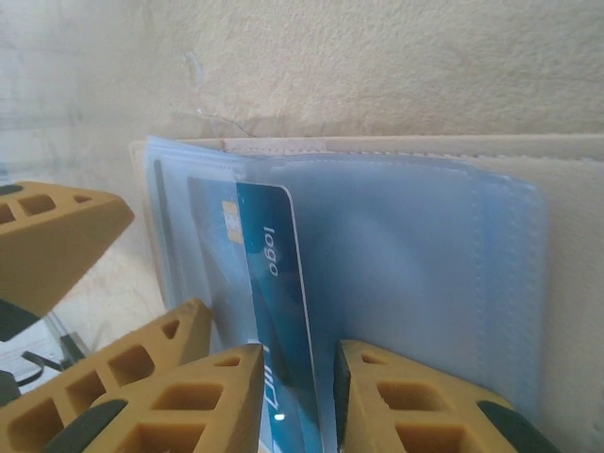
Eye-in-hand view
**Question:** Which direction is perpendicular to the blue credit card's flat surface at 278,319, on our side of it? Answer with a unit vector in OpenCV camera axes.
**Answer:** [-0.61, 0.23, -0.76]

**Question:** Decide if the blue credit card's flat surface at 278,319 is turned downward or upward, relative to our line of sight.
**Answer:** Down

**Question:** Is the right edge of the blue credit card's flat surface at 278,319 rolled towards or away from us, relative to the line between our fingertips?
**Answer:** Towards

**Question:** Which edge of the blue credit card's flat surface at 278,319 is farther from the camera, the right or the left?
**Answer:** Left

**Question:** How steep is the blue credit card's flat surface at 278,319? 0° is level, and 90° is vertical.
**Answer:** 8°

